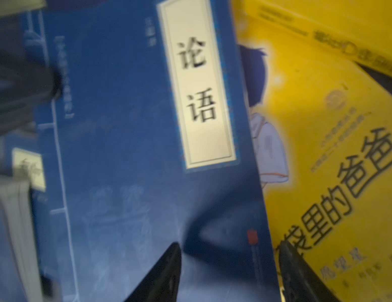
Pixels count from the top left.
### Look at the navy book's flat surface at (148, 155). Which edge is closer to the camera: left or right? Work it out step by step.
Normal (right, down, forward): [-0.41, 0.03, -0.91]
Result: right

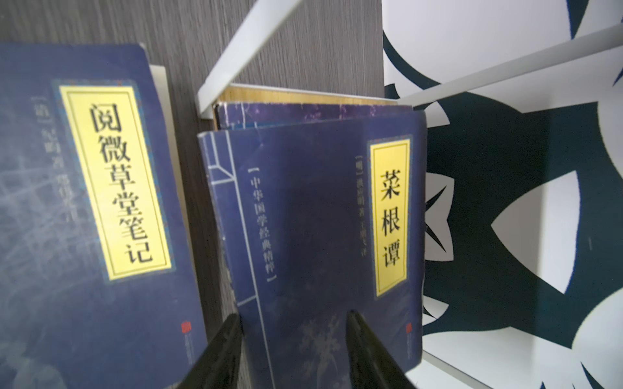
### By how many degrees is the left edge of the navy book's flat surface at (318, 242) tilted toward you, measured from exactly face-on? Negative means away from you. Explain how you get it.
Normal (right, down, forward): [0.56, 0.10, -0.83]
Result: 37

